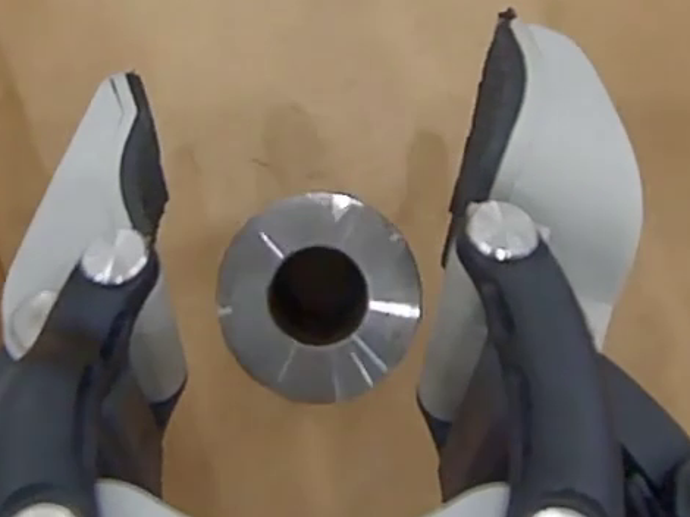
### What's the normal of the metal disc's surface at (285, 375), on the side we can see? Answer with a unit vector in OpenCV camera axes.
[-0.01, 0.05, -1.00]

